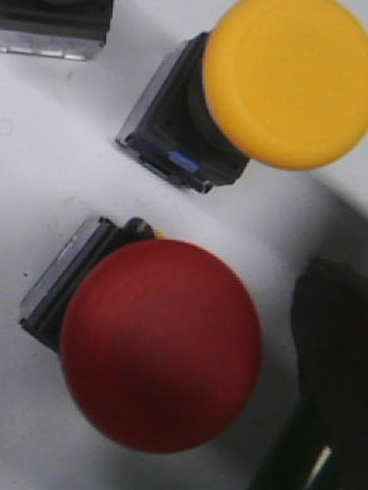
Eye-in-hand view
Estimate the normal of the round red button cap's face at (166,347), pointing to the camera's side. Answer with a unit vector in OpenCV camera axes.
[0.32, 0.01, -0.95]
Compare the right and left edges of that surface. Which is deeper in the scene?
Right
